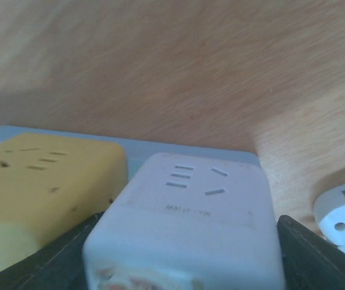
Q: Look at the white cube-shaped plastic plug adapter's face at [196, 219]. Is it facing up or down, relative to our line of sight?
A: up
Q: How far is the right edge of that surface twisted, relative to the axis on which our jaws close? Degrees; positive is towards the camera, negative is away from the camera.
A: -5
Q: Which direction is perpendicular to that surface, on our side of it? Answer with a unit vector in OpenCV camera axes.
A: (0.05, -0.90, -0.43)
